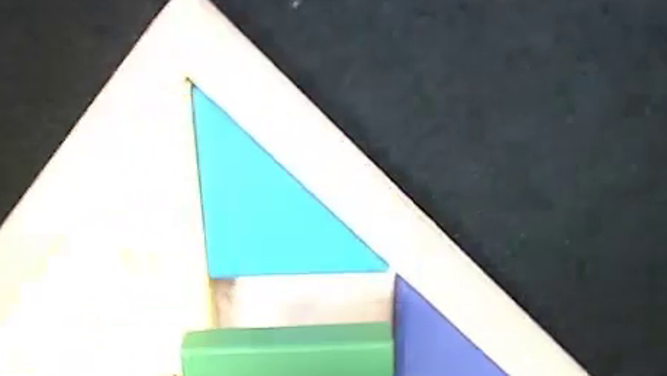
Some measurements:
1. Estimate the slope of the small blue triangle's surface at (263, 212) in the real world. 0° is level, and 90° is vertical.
2°
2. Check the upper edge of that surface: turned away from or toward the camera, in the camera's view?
Toward the camera
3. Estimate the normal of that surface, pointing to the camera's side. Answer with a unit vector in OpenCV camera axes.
[0.08, 0.27, -0.96]
